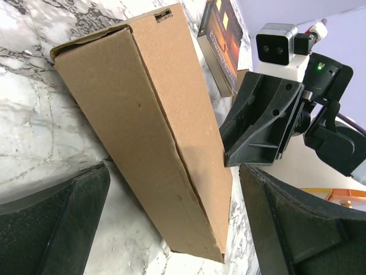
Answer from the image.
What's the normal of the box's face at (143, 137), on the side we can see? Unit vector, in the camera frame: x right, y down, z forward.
(-0.27, 0.58, -0.77)
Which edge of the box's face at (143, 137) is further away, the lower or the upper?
The lower edge.
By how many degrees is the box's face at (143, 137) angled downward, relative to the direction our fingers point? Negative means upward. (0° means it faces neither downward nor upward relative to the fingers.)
-13
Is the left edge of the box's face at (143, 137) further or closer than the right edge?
Further.
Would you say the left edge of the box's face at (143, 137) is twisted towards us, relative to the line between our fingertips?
No.
